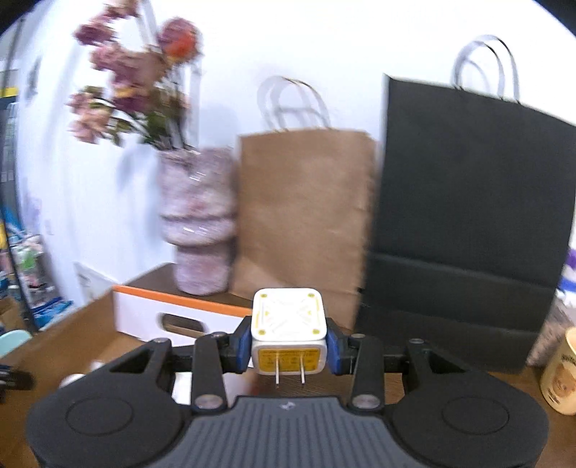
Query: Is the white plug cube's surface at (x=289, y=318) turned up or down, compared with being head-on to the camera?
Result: Up
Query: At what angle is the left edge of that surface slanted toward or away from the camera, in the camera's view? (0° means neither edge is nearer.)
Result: Away from the camera by 2°
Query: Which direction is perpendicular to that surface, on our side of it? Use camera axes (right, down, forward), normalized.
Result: x=-0.03, y=-0.82, z=-0.57
